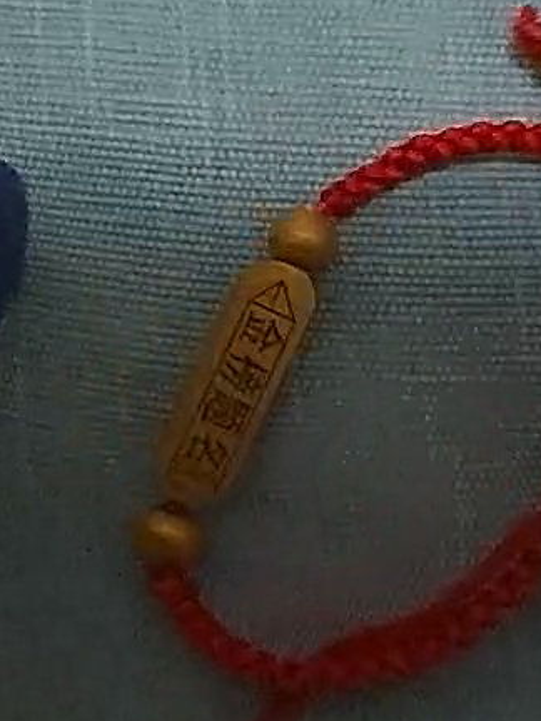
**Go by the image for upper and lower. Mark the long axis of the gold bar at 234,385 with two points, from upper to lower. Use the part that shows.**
289,263 and 179,505

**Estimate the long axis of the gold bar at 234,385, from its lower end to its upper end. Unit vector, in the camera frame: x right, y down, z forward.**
x=0.40, y=-0.91, z=-0.09

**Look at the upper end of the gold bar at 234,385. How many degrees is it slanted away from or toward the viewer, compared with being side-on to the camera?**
7 degrees toward

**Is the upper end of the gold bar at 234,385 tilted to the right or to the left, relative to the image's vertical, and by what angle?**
25 degrees right

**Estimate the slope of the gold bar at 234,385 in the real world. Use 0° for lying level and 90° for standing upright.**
0 degrees

